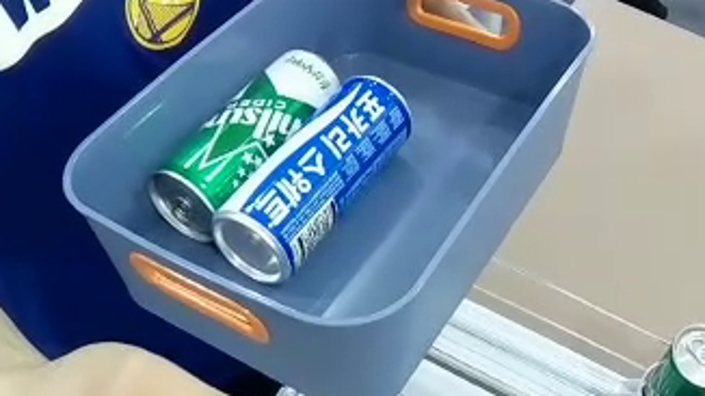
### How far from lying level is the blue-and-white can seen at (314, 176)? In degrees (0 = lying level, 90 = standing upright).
2 degrees

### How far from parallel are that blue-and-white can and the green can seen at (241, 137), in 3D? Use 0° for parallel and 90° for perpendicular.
1 degree

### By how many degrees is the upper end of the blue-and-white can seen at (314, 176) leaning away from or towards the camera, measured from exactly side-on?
Away from the camera by 33 degrees

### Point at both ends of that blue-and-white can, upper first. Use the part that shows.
(395, 90) and (234, 265)

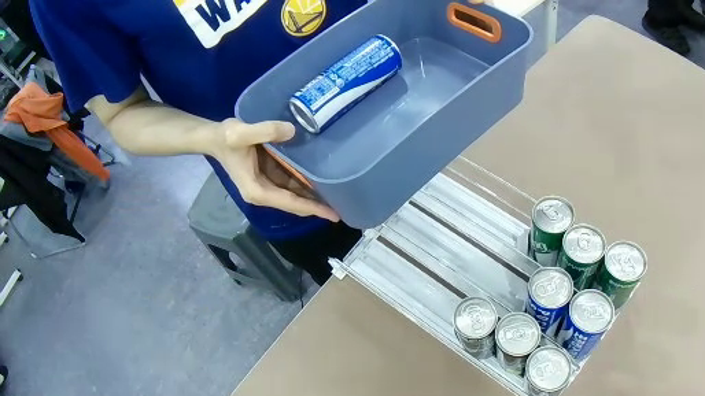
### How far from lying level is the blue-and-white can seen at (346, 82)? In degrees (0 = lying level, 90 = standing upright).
2 degrees

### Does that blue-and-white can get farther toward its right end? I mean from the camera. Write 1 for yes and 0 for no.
1

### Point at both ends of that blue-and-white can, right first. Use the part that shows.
(396, 46) and (297, 120)

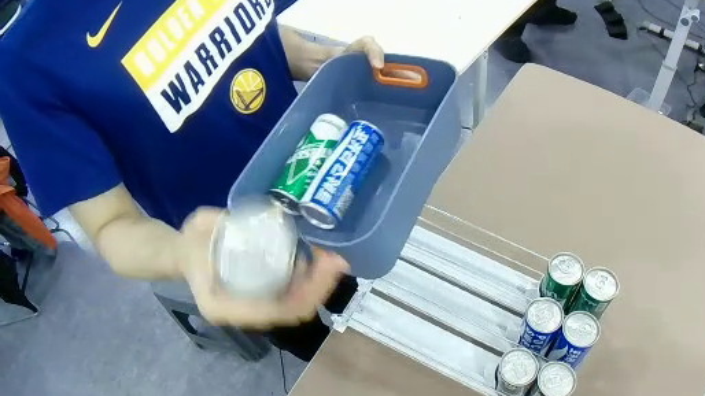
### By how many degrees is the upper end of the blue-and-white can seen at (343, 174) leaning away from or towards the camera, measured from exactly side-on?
Away from the camera by 24 degrees

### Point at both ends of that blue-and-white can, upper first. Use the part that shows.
(373, 125) and (313, 225)

